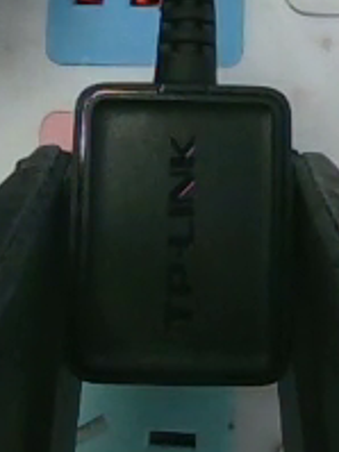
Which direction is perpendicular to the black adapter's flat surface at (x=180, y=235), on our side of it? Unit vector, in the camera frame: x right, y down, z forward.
[-0.04, -0.15, -0.99]

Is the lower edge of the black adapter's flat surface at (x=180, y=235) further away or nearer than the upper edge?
Nearer.

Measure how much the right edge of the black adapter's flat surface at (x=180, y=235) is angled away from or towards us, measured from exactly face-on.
Towards by 2°.

